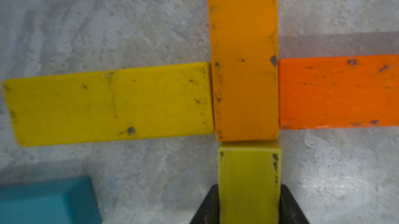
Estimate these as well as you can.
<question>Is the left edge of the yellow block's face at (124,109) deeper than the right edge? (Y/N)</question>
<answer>Y</answer>
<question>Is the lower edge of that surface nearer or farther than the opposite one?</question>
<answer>Farther.</answer>
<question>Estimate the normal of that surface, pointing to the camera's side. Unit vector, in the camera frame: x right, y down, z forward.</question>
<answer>x=-0.28, y=0.26, z=-0.92</answer>
